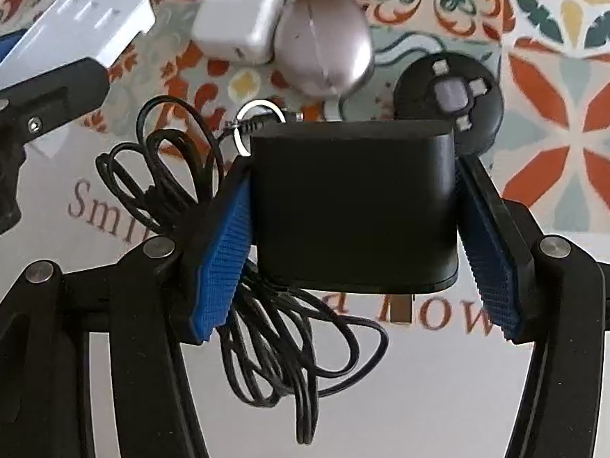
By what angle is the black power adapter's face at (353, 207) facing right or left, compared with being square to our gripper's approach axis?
7 deg left
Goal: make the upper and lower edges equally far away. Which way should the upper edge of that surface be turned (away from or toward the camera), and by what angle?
turn it 8 deg away from the camera
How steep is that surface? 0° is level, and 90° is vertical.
16 deg
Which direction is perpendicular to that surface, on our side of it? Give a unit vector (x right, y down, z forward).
[-0.23, 0.18, -0.96]
